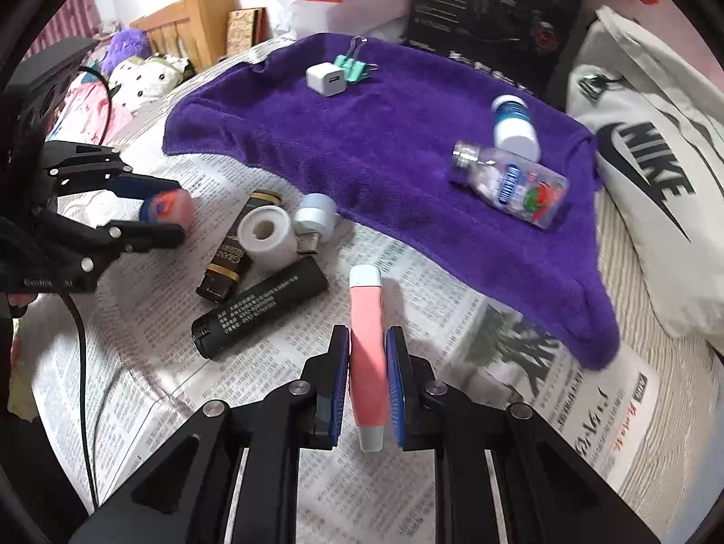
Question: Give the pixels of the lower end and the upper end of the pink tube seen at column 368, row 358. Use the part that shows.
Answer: column 372, row 451 and column 363, row 265

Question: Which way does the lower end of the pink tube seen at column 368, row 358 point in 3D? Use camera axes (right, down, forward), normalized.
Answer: (0.04, 0.91, -0.41)

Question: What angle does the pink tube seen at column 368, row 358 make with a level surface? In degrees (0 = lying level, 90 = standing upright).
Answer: 0 degrees

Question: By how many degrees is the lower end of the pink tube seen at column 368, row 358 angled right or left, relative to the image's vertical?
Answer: 3 degrees right

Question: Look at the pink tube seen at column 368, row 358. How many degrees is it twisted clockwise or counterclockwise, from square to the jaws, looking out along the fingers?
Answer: 4 degrees counterclockwise

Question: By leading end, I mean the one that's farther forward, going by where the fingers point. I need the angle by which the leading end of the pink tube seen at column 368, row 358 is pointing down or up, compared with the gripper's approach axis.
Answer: 49 degrees up

